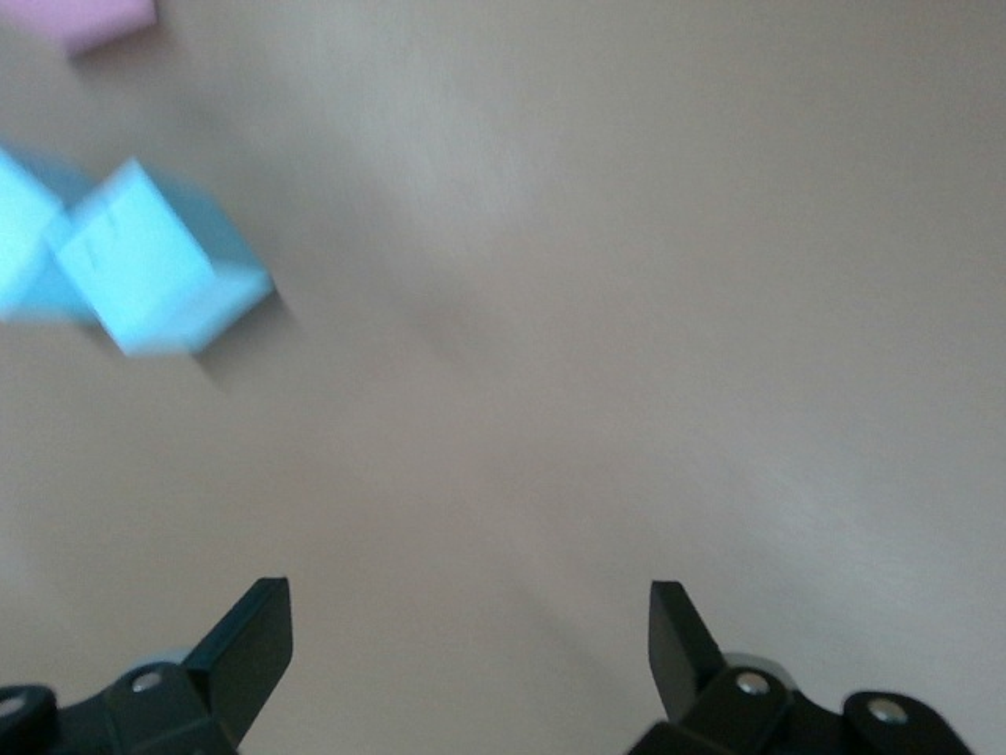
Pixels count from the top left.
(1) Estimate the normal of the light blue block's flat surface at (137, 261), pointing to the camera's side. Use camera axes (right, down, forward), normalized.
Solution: (-0.11, 0.05, -0.99)
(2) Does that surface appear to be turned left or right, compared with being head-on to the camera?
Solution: left
